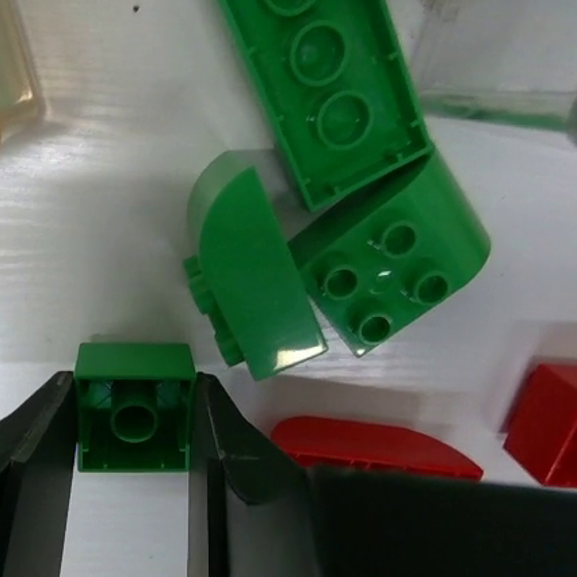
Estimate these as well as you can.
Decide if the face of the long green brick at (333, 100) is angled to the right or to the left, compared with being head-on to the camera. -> Right
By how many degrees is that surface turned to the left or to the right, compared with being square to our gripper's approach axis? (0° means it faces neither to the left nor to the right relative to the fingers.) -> Left by 3°
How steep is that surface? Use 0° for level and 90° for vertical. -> 4°
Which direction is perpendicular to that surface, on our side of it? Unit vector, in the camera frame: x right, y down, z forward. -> [0.19, 0.37, -0.91]
